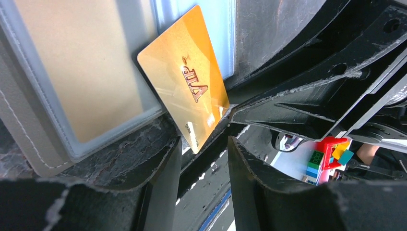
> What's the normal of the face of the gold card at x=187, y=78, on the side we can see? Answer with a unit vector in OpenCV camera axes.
x=0.76, y=0.25, z=-0.60
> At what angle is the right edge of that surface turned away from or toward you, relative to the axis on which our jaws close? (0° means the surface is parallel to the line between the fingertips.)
50° away
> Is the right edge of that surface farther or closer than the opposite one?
Farther
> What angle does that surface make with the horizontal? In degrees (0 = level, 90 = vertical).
0°
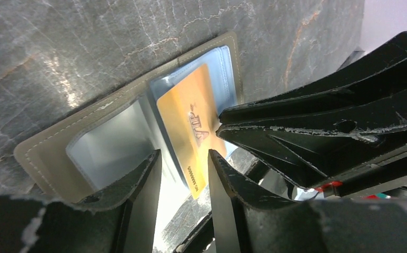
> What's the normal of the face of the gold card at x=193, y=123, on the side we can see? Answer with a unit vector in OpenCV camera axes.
x=0.77, y=0.17, z=-0.62
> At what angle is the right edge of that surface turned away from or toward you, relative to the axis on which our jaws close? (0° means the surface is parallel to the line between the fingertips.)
46° away
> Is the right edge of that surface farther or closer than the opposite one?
Farther
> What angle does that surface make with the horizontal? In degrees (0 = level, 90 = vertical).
3°
